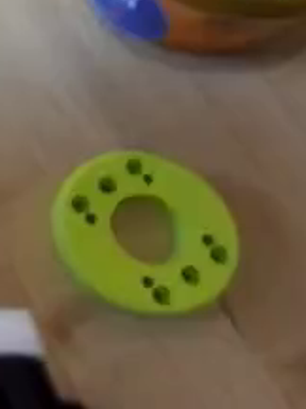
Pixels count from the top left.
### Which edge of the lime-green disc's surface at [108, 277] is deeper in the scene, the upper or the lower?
Upper

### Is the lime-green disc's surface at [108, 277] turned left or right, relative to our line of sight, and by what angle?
20 deg right

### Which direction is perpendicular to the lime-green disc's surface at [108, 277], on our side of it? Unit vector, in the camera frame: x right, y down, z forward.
[0.38, -0.25, -0.89]

